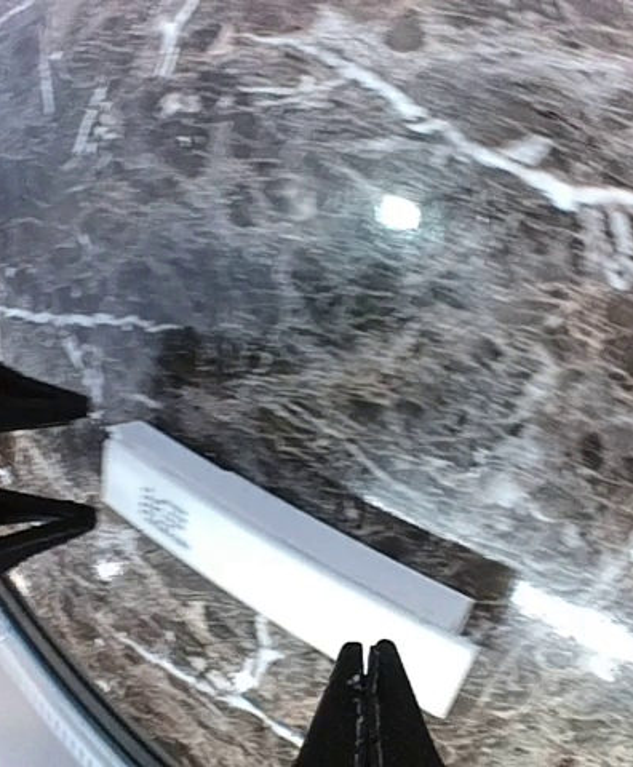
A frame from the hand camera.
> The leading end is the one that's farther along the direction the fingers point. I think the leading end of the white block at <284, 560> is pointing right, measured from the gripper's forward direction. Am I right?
no
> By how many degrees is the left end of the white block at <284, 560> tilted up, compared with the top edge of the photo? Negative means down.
28
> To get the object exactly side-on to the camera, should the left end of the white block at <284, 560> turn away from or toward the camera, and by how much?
turn it 29° toward the camera
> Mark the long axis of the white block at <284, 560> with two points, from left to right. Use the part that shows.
<97, 450> and <479, 652>
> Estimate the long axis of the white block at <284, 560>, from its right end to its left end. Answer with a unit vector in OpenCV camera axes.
x=-0.83, y=-0.29, z=0.48
